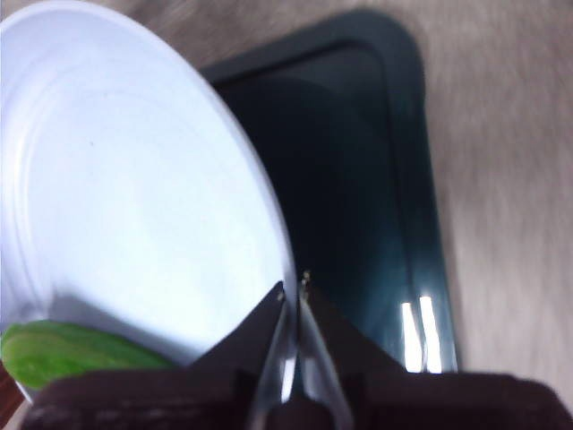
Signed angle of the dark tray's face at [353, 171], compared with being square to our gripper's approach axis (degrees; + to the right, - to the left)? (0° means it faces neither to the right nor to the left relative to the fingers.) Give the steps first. Normal (right, down, forward): (-0.50, 0.13, -0.86)
Fingers: (0.01, -0.37, 0.93)
Result: -30
